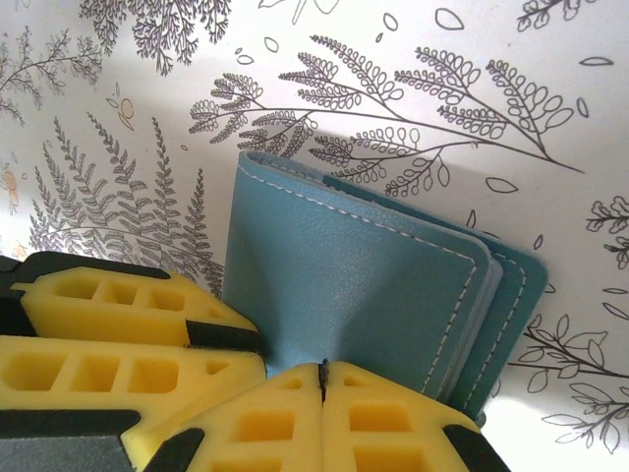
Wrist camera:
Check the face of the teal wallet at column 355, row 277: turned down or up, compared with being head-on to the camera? down
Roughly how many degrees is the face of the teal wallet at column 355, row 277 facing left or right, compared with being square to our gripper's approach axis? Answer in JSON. {"direction": "left", "degrees": 33}
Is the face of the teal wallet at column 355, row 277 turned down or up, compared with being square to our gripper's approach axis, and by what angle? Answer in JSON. {"direction": "up", "degrees": 11}
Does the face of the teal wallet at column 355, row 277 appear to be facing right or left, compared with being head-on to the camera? left
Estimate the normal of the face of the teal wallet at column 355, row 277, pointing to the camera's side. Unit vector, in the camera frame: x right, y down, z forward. [-0.54, 0.22, -0.81]
